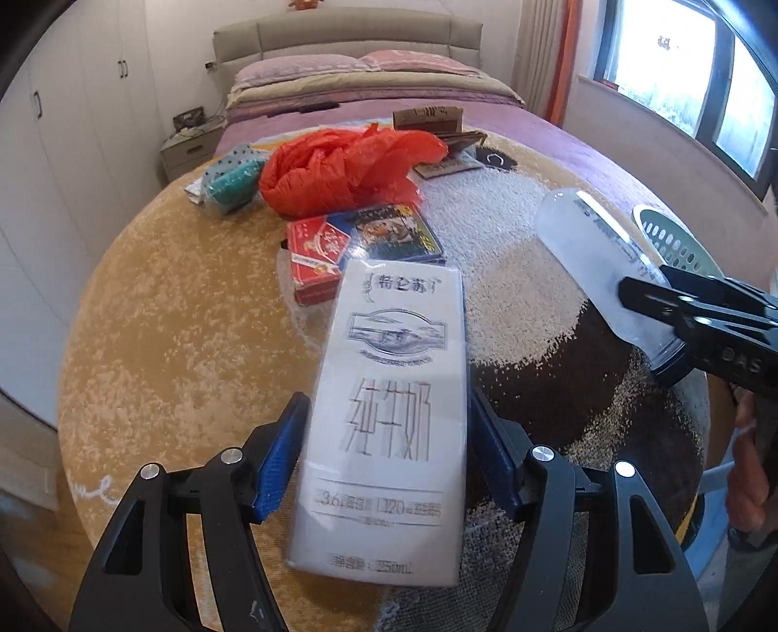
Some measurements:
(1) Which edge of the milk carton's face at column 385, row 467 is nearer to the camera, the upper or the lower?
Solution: Lower
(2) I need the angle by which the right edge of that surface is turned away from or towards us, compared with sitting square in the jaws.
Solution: 0°
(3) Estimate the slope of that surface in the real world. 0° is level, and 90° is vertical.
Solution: 5°
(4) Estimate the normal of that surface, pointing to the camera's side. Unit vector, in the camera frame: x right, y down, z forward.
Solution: [0.02, -0.62, -0.78]
